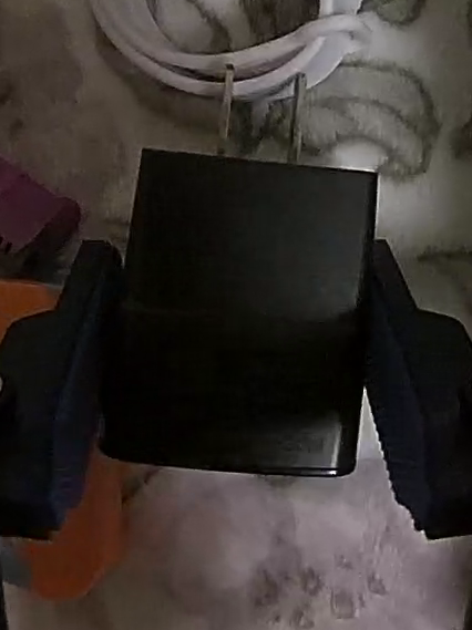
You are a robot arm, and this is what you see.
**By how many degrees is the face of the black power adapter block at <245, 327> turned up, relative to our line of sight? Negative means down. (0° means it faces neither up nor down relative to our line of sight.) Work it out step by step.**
Normal (right, down, forward): (0.16, 0.12, -0.98)
Result: -8

